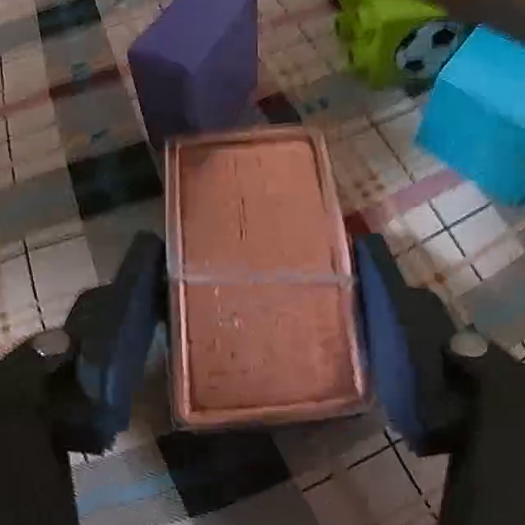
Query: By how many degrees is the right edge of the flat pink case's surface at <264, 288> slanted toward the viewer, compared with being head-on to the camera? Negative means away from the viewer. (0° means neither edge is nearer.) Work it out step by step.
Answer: Normal (right, down, forward): [-0.01, -0.37, -0.93]
Result: 0
